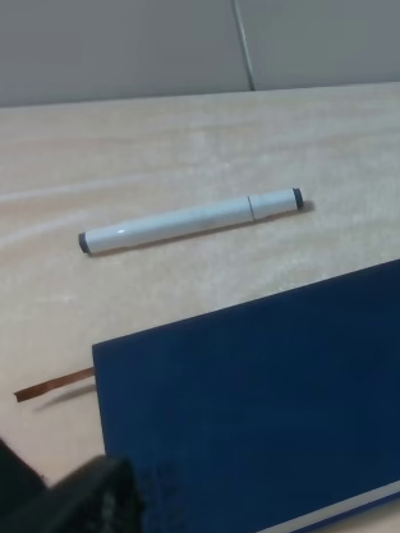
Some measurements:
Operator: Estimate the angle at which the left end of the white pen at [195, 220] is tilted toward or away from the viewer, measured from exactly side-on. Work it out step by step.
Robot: Ends: left [79, 245]; right [302, 197]
Axis, right to left (right, down, forward): [-0.97, 0.24, 0.06]
Result: Away by 3 degrees.
